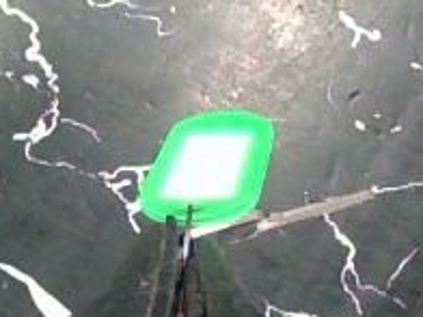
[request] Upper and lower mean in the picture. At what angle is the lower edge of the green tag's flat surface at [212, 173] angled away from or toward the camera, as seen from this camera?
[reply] 41 degrees toward
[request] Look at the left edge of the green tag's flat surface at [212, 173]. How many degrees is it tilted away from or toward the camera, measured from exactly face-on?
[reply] 0 degrees
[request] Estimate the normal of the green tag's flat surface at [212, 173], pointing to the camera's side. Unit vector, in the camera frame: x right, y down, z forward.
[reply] x=0.00, y=-0.67, z=-0.75
